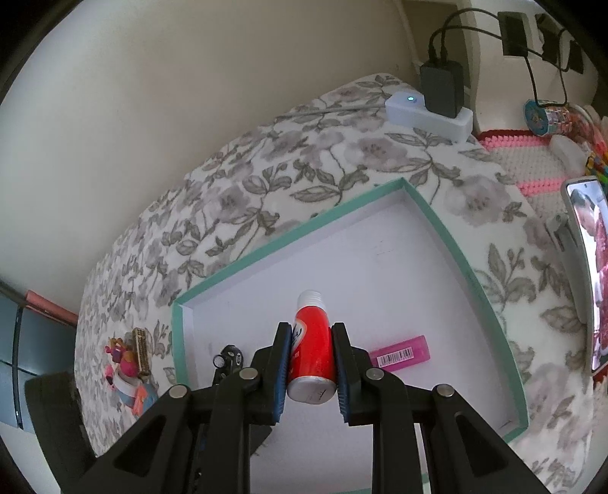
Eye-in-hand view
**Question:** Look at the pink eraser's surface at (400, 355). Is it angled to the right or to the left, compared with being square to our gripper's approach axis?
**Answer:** to the left

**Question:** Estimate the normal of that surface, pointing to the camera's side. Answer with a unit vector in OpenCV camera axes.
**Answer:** (-0.40, -0.41, -0.82)

